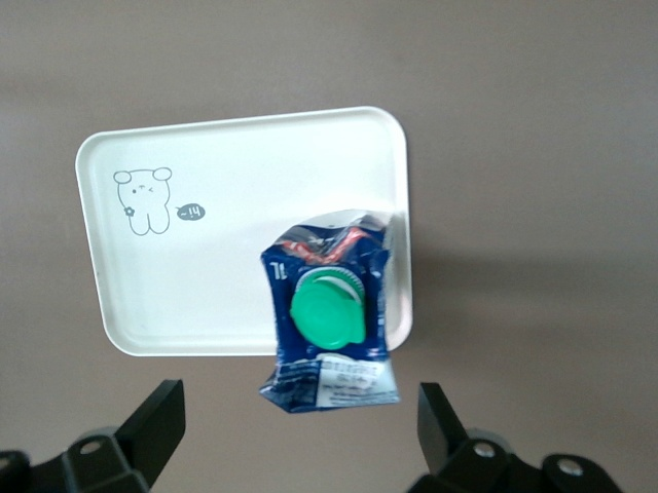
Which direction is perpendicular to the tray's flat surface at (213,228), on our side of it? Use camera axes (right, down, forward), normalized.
(-0.13, 0.17, -0.98)
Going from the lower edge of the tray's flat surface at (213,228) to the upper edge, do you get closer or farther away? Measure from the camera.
Closer
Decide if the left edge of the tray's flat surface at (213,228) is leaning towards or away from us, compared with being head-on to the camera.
Away
